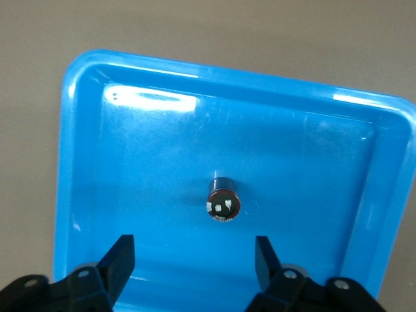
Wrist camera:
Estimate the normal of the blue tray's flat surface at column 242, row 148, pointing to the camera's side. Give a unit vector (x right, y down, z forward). [-0.04, 0.16, -0.99]
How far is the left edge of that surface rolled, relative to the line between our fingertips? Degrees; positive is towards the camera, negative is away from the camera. -2
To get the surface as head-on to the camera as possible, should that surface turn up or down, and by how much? turn it 8 deg up
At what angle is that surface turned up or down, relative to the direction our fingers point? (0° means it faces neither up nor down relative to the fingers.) 5 deg down
